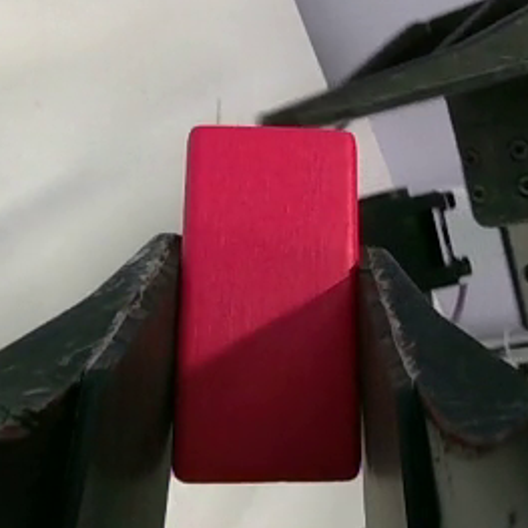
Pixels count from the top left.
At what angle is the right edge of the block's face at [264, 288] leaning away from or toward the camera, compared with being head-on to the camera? 1° away from the camera
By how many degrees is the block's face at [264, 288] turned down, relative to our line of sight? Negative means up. -11
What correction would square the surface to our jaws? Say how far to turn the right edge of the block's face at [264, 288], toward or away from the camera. turn it 3° toward the camera
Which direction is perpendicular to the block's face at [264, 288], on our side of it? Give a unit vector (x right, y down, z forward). (0.01, -0.22, -0.98)
